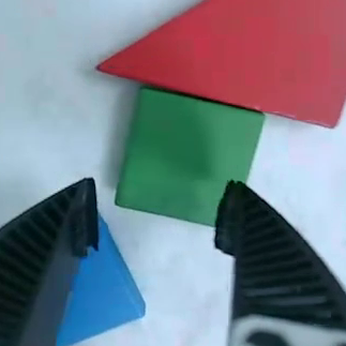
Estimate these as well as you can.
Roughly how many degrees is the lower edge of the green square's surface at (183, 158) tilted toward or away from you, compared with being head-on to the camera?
away from me by 15 degrees
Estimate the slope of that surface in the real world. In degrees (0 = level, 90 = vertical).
1 degree
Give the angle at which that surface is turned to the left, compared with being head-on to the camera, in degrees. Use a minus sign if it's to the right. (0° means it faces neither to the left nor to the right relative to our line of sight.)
-4
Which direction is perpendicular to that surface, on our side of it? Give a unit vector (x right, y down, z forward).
(0.05, 0.28, -0.96)
